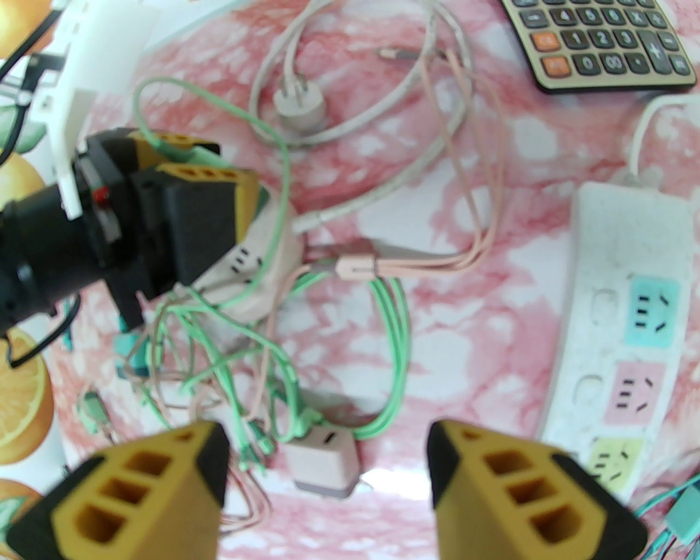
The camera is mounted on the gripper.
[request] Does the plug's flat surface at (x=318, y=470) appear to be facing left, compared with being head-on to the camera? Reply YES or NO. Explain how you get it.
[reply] Normal (right, down, forward): x=-0.35, y=0.14, z=-0.93
Result: YES
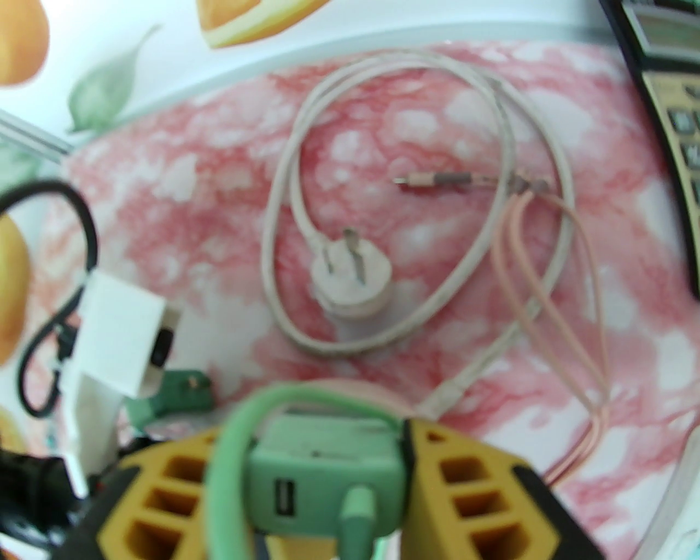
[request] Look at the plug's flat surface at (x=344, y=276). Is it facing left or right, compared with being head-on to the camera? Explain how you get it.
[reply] Normal (right, down, forward): x=-0.39, y=-0.25, z=-0.89
Result: Left.
